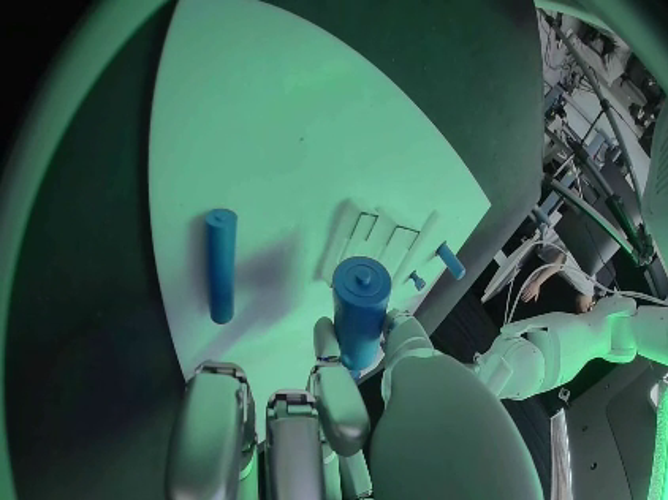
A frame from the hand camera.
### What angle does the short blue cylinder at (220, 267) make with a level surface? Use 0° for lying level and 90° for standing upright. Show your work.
Ends: upper (222, 209); lower (222, 324)
Axis, lower to upper (right, down, forward): x=0.35, y=-0.81, z=-0.47
Up: x=0.54, y=0.59, z=-0.60
Result: 1°.

